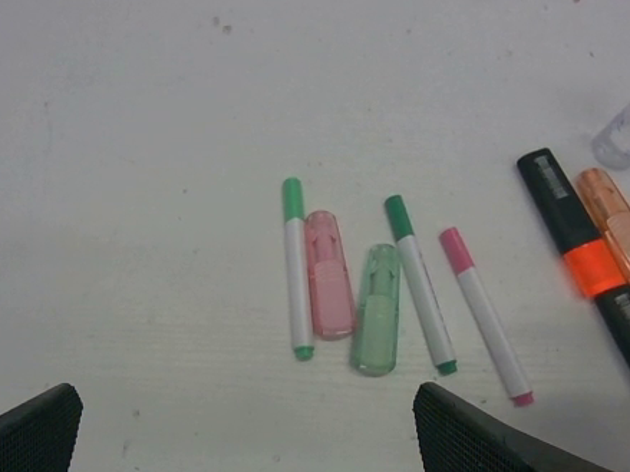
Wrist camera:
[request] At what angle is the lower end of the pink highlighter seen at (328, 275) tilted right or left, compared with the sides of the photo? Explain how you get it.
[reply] Ends: lower (338, 338); upper (318, 211)
Result: 9 degrees right
